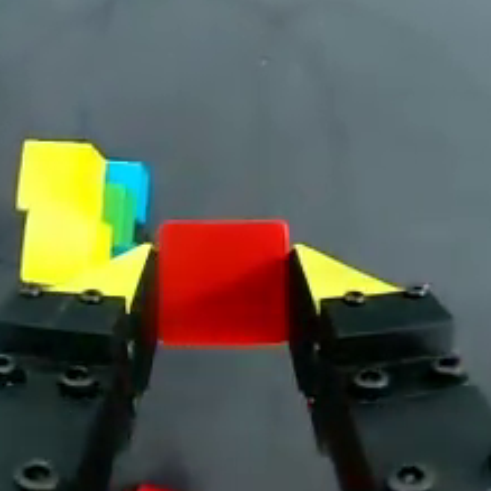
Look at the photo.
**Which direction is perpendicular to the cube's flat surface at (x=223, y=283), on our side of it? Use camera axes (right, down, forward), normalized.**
(0.05, -0.01, -1.00)

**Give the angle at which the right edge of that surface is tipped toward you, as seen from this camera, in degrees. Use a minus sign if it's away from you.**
0

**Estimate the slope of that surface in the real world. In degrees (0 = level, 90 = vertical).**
4°

